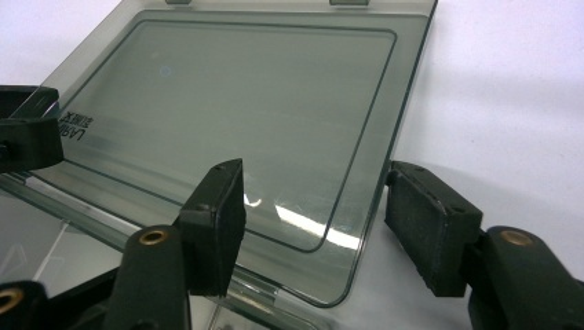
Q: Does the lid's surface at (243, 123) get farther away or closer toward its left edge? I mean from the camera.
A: farther away
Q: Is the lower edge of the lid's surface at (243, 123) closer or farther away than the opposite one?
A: closer
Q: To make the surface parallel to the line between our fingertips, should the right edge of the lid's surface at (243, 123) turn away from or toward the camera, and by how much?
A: turn it 17° away from the camera
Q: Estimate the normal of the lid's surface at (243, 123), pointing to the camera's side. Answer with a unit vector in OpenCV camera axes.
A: [-0.28, -0.38, -0.88]
